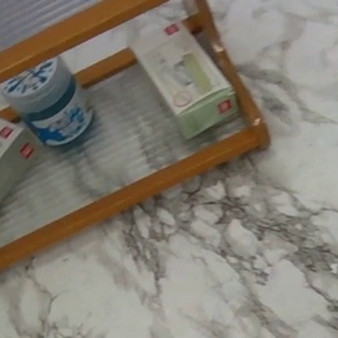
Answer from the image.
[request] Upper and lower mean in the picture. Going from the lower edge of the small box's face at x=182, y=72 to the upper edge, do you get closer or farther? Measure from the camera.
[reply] Farther
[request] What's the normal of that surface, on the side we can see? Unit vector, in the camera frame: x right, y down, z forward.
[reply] [-0.30, -0.57, -0.76]
